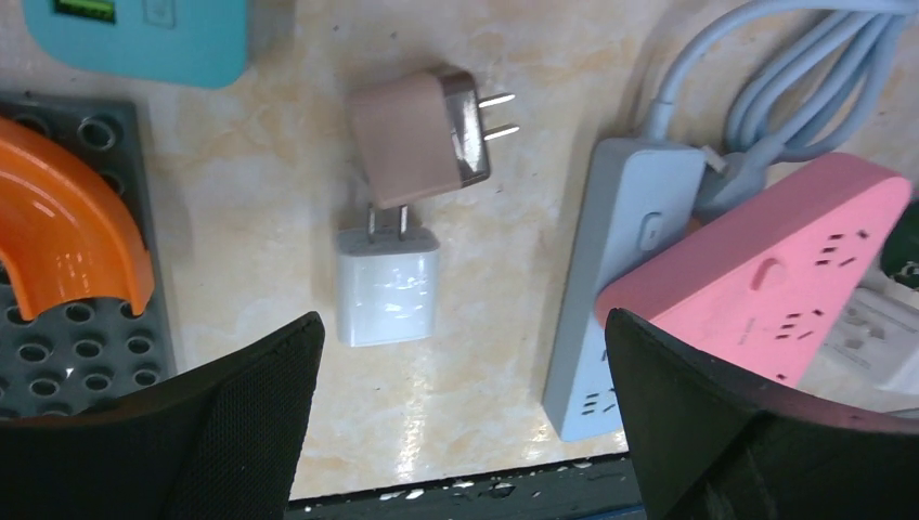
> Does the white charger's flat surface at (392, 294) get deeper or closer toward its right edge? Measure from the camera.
Deeper.
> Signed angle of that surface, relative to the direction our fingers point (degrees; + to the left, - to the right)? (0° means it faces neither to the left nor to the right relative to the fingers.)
-22
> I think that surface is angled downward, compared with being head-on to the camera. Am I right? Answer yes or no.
Yes.
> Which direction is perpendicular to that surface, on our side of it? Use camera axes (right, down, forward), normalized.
x=0.34, y=0.44, z=-0.83
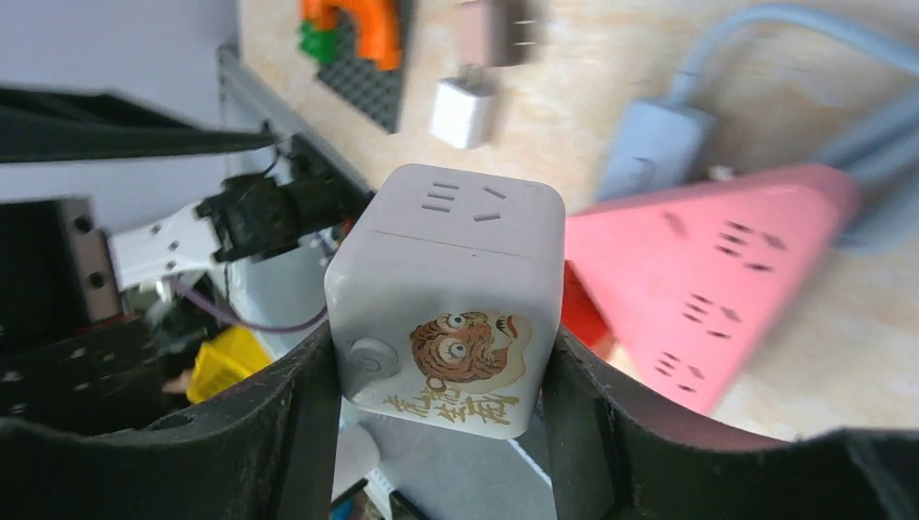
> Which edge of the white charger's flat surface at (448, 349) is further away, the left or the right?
Left.
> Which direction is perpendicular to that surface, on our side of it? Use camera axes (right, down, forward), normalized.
x=-0.14, y=0.54, z=-0.83
